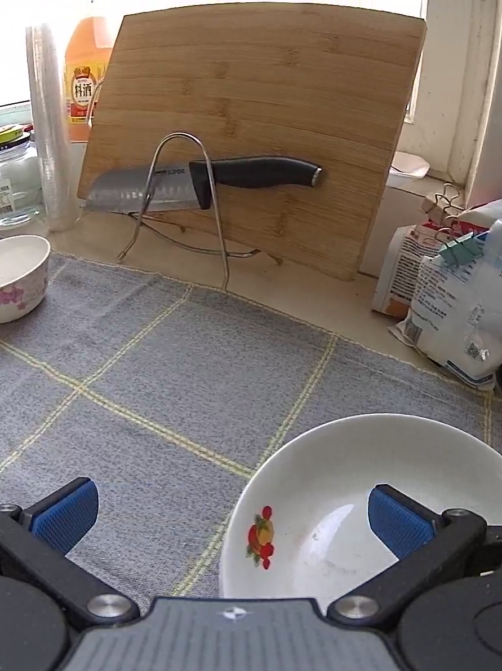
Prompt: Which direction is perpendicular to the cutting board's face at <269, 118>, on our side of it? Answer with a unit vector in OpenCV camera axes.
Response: x=-0.48, y=0.17, z=-0.86

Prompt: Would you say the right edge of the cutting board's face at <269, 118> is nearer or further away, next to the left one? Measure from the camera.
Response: Nearer.

